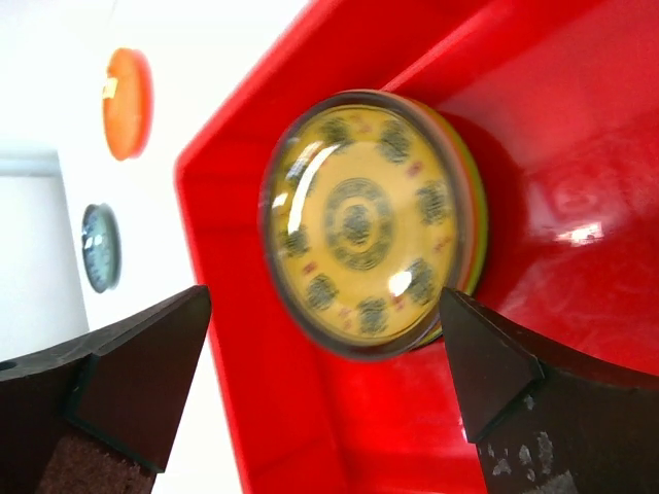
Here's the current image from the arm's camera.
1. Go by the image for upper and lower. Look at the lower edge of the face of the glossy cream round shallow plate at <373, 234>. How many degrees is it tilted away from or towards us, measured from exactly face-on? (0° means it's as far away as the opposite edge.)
away by 3°
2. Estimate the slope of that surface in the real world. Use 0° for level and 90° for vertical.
2°
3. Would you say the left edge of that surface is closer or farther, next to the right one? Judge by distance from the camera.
farther
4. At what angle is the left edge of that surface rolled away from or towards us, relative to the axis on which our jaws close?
away by 42°
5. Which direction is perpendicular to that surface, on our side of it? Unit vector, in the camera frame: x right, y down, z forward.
x=-0.69, y=0.06, z=-0.72
